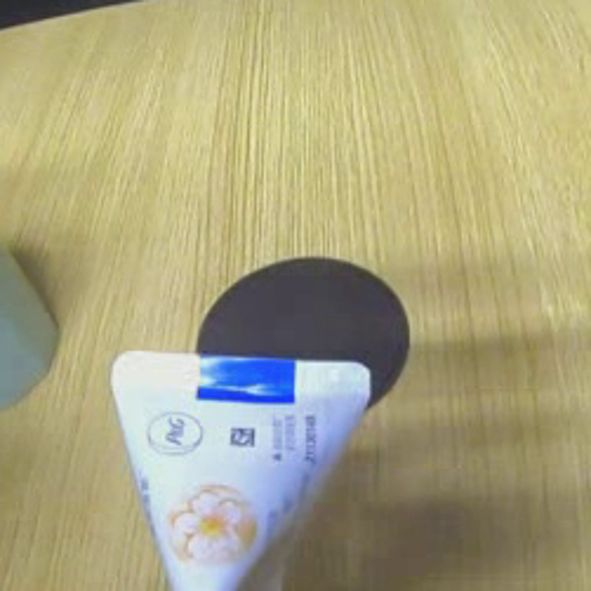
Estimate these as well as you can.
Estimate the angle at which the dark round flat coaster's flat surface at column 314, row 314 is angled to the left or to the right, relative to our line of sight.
left by 8°
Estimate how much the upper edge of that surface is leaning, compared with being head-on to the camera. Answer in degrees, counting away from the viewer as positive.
35
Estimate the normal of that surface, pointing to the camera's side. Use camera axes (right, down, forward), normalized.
(-0.14, -0.59, -0.80)
